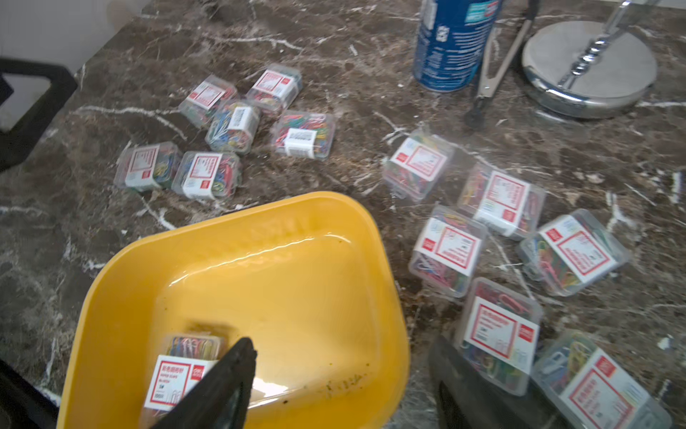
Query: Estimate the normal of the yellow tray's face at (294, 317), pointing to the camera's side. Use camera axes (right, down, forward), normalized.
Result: (-0.09, -0.42, -0.90)
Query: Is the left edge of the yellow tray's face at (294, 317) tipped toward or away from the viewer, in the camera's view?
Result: Away from the viewer
